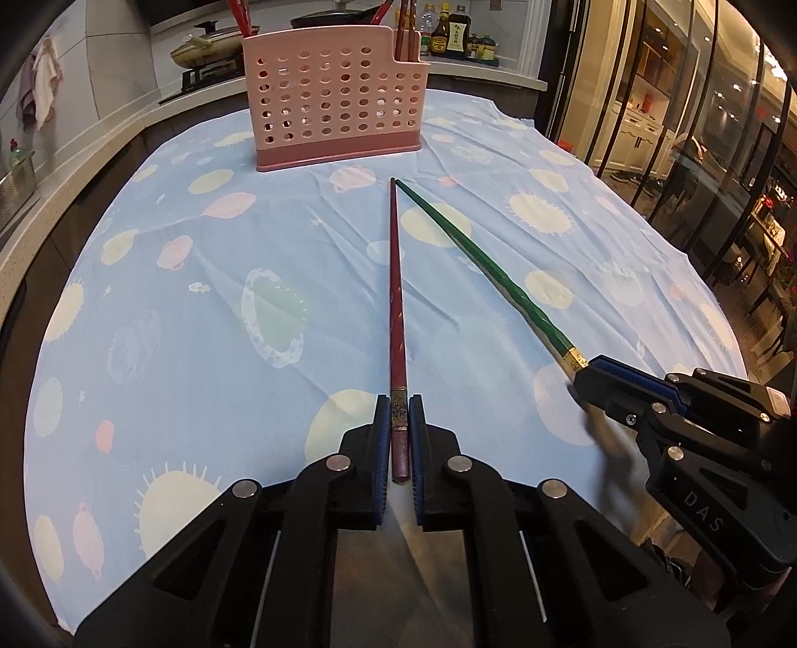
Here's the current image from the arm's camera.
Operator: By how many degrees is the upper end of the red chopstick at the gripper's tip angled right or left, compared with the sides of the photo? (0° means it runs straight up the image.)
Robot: 2 degrees left.
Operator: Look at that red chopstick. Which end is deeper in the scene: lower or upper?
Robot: Upper.
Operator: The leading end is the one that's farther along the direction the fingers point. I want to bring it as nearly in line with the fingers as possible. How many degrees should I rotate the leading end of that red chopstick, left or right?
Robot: Turn it 2 degrees right.
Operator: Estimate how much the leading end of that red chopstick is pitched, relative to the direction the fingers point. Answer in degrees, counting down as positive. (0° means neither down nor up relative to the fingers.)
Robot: -36
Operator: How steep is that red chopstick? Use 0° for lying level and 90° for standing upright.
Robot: 3 degrees.
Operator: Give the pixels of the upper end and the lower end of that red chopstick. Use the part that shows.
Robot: (392, 178) and (401, 484)
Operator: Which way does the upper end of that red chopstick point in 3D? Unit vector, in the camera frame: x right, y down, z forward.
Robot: x=-0.03, y=-0.78, z=0.63
